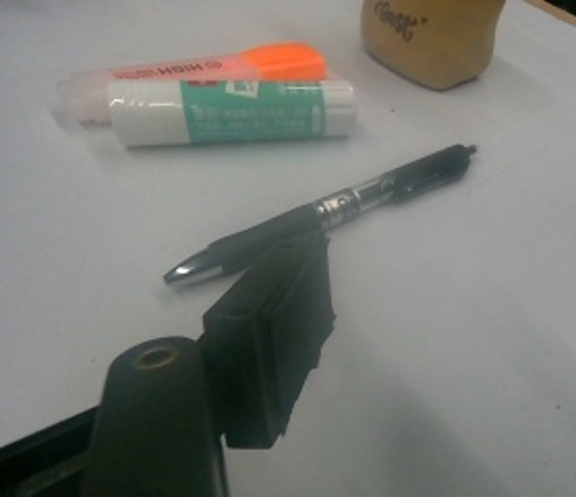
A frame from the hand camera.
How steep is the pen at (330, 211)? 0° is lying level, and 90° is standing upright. 1 degree
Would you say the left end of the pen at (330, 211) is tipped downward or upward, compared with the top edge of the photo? down
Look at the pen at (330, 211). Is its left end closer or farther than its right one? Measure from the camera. closer
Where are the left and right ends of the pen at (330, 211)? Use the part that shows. (163, 277) and (477, 154)
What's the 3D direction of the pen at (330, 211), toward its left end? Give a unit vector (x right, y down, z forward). [-0.86, 0.38, -0.34]
